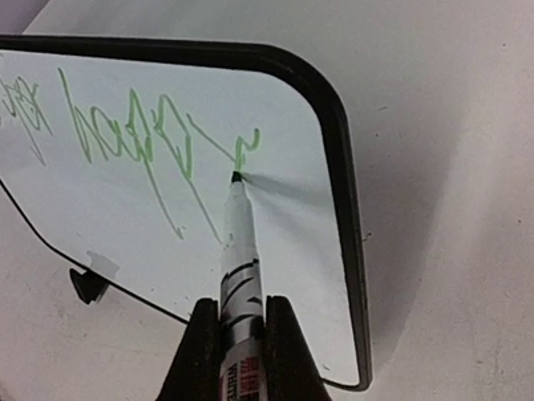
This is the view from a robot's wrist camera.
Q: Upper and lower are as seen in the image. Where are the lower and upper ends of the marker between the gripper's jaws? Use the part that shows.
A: <244, 400> and <238, 171>
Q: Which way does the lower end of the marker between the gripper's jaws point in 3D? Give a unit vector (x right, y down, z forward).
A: (0.07, 0.51, -0.86)
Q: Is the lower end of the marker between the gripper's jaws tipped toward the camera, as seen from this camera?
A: Yes
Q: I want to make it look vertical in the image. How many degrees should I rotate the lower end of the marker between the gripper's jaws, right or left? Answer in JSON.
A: {"turn": "left", "degrees": 2}
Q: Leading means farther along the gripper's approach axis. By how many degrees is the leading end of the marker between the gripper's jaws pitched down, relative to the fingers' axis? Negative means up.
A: 10
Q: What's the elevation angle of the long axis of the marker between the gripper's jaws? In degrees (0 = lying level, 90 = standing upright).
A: 29°
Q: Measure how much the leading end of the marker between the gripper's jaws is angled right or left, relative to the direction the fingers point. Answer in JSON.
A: {"direction": "left", "degrees": 1}
